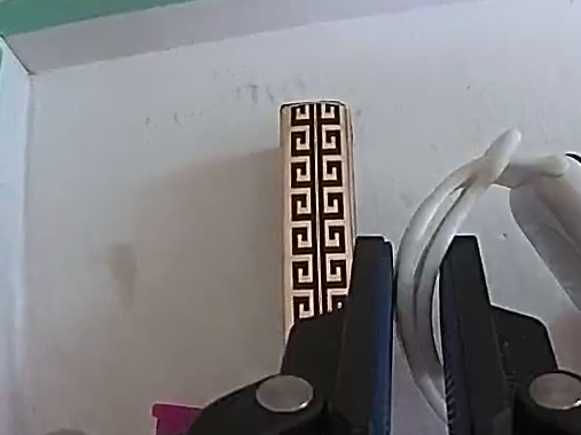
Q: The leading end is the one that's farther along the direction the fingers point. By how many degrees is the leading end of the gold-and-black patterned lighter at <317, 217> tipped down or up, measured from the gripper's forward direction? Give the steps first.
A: Ends: upper <321, 100>; lower <314, 334>
Axis, lower to upper (right, down, forward): (0.05, -0.94, 0.35)
Fingers: (0.14, -0.45, 0.88)
Result: Up by 43 degrees
